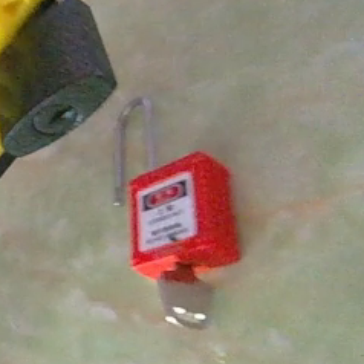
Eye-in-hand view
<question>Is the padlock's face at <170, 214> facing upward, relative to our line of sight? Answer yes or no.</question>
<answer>Yes</answer>
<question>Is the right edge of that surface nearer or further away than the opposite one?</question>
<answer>Nearer</answer>
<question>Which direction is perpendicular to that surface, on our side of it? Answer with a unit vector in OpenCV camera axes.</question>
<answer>[-0.58, -0.38, -0.72]</answer>
